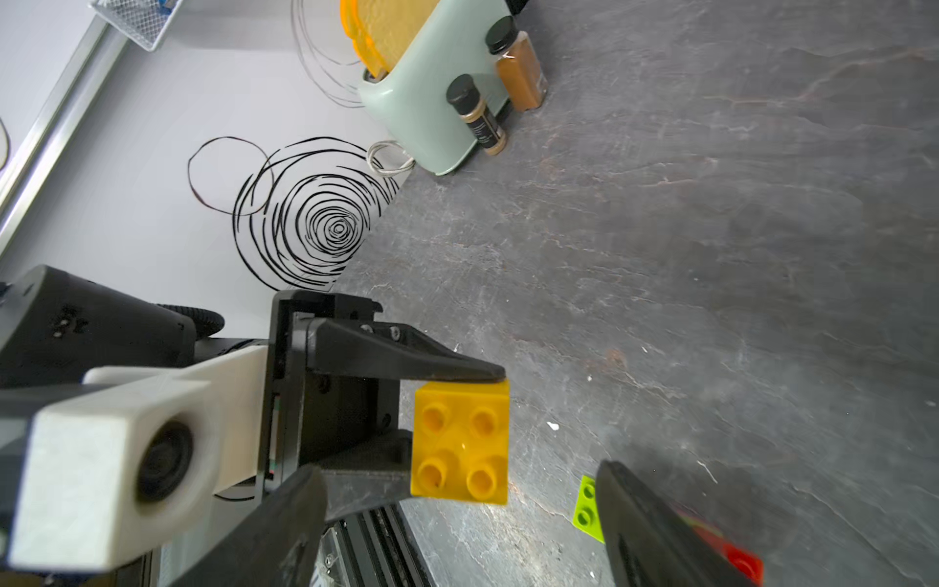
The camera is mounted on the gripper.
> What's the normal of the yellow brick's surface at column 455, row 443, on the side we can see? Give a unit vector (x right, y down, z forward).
[-0.14, -0.07, -0.99]
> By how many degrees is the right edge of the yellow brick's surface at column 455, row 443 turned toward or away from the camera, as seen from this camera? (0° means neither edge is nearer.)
toward by 11 degrees
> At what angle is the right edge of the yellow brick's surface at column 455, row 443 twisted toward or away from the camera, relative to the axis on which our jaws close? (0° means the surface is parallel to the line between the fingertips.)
toward by 9 degrees
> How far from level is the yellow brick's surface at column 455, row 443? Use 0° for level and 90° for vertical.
33 degrees
